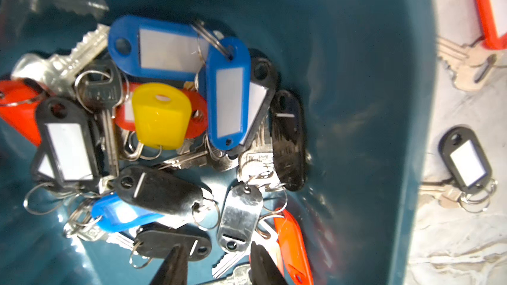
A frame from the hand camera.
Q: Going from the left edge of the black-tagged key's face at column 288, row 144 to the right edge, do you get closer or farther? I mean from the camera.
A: Closer
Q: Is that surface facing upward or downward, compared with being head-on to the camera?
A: Down
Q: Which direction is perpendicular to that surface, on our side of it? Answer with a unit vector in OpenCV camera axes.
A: (-0.74, 0.24, -0.63)
